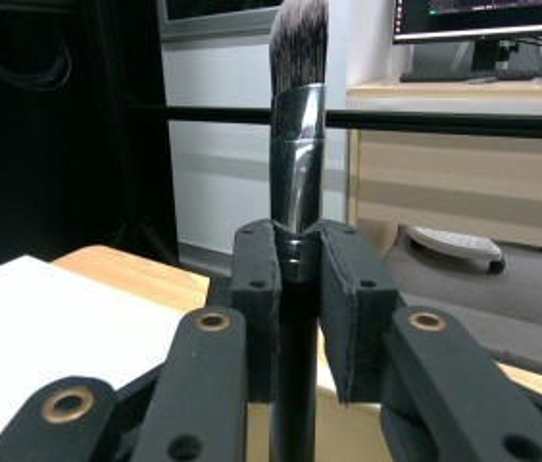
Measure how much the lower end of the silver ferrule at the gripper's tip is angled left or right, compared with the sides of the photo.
2° left.
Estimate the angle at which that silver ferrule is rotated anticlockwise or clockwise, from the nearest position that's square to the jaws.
1° clockwise.
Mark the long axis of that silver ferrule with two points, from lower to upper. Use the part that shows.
column 294, row 280 and column 300, row 85
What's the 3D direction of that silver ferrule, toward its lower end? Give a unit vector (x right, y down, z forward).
(-0.02, 0.99, 0.16)
